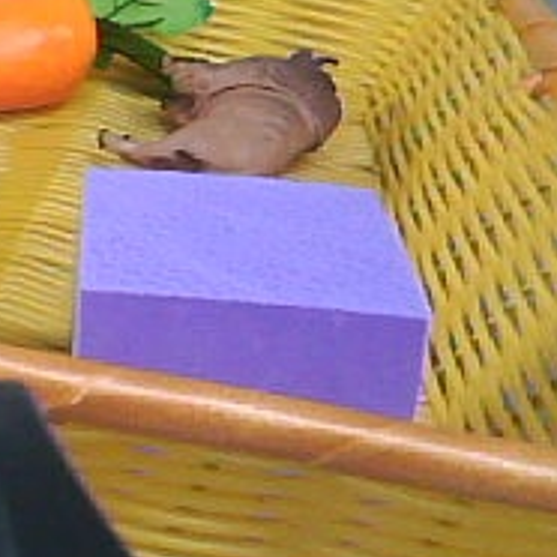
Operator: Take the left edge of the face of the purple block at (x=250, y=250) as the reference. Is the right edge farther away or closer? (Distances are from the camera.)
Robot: farther away
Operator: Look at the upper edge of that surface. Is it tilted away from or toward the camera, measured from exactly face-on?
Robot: away
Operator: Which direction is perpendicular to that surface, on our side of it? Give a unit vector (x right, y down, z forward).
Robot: (0.12, -0.89, -0.45)
